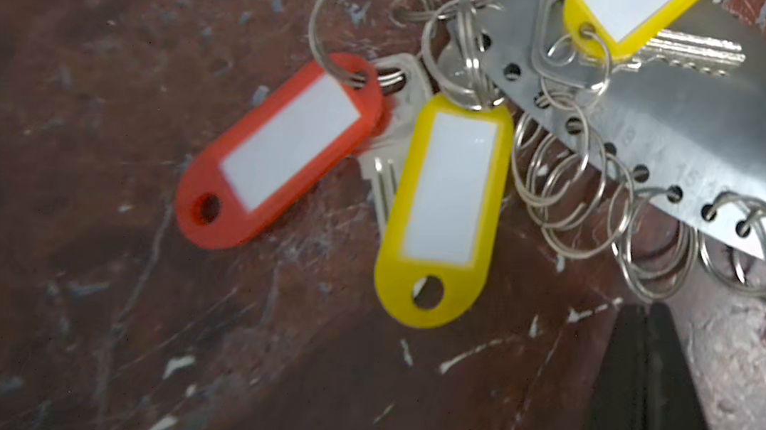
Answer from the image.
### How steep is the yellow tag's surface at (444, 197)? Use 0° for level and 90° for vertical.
7 deg

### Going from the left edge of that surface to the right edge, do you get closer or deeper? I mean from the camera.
closer

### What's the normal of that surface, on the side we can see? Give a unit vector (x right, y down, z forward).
x=-0.29, y=-0.02, z=-0.96

